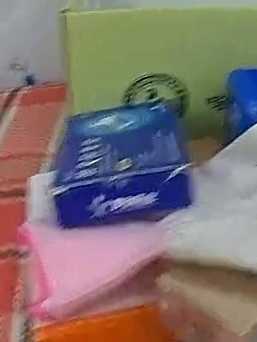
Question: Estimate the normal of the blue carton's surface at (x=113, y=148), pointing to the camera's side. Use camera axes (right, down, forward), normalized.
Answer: x=-0.16, y=-0.92, z=-0.37

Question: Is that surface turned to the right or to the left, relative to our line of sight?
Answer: to the left

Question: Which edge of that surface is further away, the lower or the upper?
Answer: the upper edge

